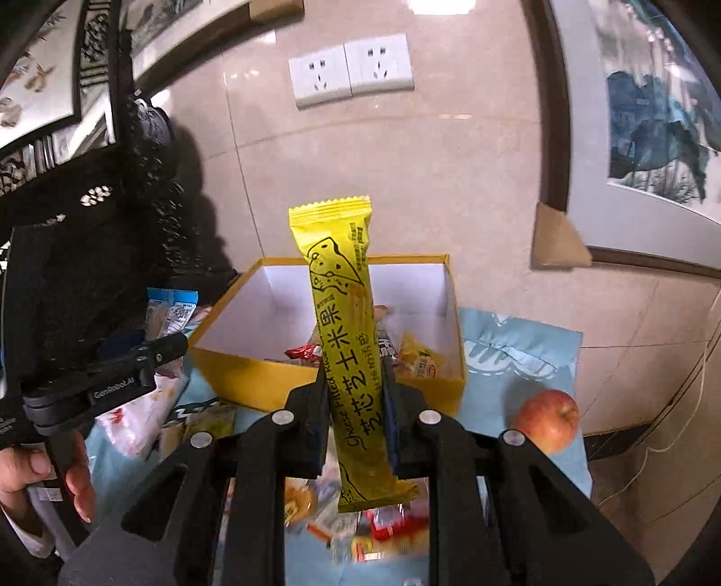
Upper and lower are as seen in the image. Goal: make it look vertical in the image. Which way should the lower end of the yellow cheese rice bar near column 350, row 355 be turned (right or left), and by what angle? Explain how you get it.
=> Ends: lower column 372, row 509; upper column 331, row 198
Result: Turn it left by 8 deg.
